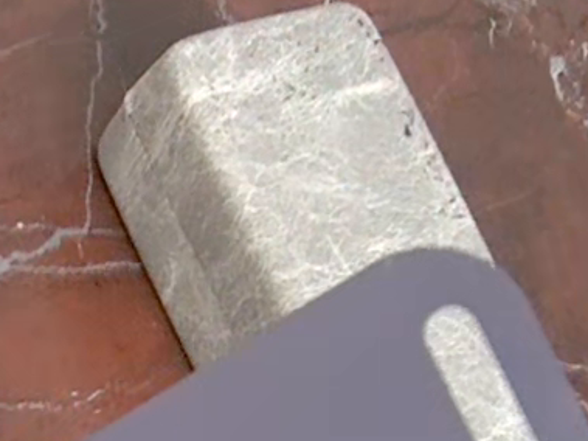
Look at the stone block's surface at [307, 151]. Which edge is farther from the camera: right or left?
the right edge

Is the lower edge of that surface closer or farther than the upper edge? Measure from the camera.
closer

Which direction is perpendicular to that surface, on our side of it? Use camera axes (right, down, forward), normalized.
[0.61, -0.49, -0.62]

